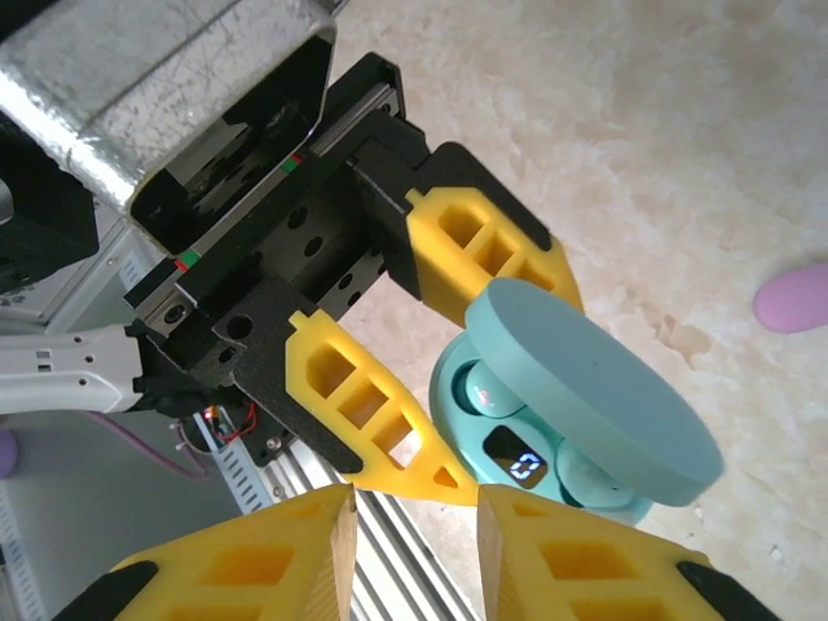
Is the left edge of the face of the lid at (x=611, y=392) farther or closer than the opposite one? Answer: Closer
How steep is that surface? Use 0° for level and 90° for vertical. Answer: 64 degrees
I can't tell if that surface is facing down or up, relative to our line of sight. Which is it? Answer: Up
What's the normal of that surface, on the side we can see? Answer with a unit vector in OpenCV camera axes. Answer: x=0.44, y=-0.71, z=-0.55
